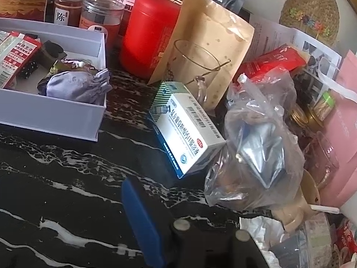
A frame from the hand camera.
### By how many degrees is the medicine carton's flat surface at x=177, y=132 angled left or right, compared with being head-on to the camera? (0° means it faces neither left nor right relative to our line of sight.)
47 degrees left

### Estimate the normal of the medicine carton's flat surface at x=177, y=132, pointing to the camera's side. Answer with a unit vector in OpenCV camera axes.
x=-0.73, y=0.09, z=-0.68

